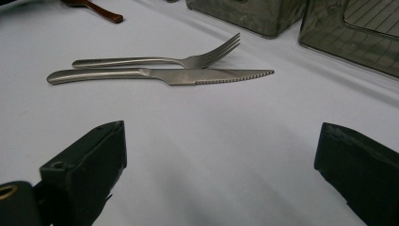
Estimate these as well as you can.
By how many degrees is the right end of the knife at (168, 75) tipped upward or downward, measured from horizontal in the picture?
Down by 1°
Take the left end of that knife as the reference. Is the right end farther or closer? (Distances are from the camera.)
Closer
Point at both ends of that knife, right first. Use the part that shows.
(273, 77) and (46, 73)
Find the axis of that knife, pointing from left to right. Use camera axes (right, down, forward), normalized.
x=0.98, y=0.05, z=-0.18
